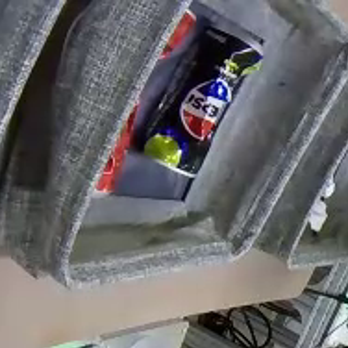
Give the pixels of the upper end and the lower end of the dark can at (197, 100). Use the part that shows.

(235, 36) and (162, 165)

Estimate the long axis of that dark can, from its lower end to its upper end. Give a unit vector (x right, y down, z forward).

x=0.44, y=-0.90, z=-0.05

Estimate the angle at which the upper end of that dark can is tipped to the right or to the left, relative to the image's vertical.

right by 30 degrees

